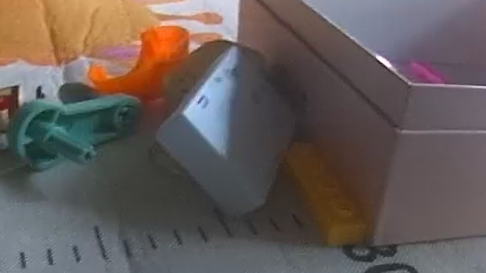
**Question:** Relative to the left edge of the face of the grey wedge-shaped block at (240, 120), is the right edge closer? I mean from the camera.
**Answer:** No.

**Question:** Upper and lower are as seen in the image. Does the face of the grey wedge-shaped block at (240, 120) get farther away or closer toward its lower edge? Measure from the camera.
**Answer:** Closer.

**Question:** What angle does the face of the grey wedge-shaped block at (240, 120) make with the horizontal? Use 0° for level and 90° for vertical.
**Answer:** 41 deg.

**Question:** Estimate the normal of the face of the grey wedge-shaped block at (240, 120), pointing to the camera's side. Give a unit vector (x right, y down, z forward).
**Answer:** x=0.69, y=-0.51, z=-0.52

